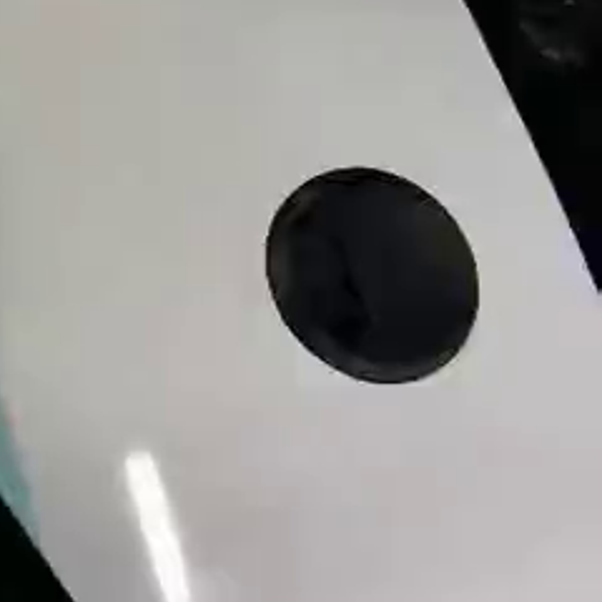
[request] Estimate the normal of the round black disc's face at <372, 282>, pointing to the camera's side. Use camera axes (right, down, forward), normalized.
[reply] [0.59, -0.12, -0.80]
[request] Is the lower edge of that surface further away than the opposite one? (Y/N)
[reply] N
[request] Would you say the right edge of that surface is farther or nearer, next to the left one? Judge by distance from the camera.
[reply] farther
